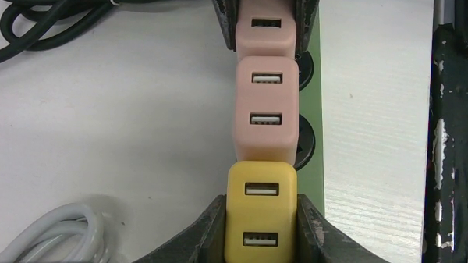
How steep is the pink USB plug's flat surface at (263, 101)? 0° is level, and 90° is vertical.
2°

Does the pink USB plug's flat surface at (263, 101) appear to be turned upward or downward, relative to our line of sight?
up

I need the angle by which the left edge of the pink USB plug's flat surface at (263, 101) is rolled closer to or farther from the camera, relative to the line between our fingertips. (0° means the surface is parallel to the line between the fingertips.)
1° closer

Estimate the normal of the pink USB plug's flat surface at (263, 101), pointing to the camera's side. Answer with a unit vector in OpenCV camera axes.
x=-0.07, y=-0.37, z=-0.93

